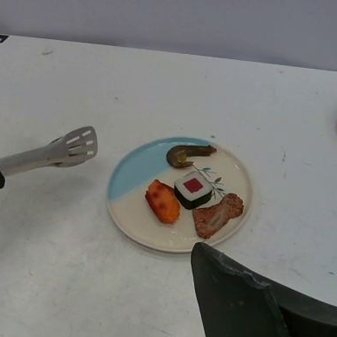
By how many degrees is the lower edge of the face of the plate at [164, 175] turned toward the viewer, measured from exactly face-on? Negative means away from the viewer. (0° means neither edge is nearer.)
40
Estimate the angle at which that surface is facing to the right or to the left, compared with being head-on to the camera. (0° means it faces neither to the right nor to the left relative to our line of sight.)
left by 3°
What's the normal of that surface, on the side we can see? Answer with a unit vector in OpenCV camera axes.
(-0.04, -0.66, -0.75)
